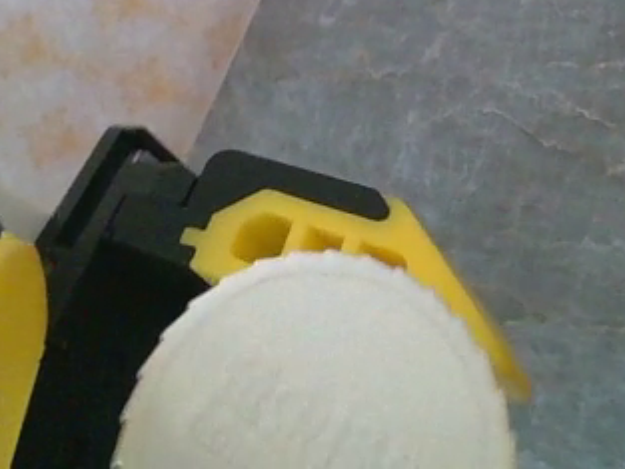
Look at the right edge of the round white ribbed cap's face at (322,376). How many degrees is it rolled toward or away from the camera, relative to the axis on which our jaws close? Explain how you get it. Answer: Normal (right, down, forward): (-0.09, -0.22, -0.97)
Line between the fingertips: (1.00, 0.01, -0.04)
Result: 3° toward the camera.
